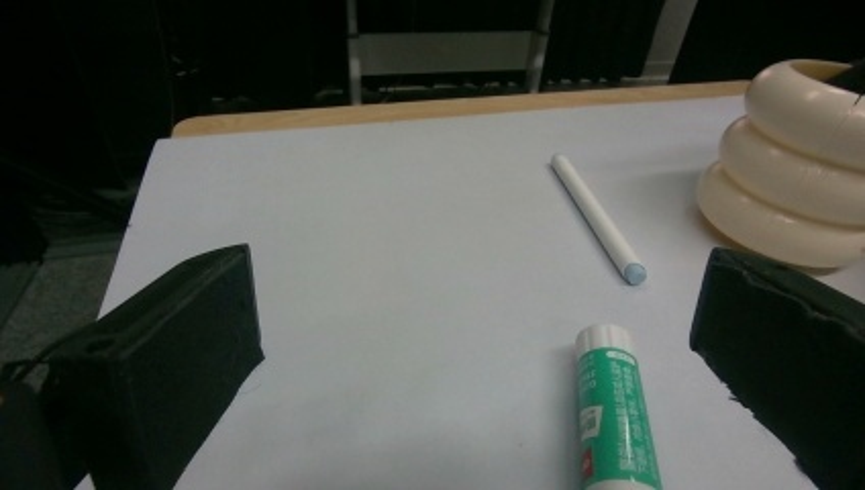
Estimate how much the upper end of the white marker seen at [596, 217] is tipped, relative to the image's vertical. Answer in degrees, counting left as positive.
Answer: 34
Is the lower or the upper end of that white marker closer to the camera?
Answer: the lower end
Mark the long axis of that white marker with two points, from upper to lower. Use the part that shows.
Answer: [554, 155] and [640, 282]
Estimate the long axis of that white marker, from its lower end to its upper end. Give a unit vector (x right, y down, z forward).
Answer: x=-0.09, y=-0.61, z=0.78
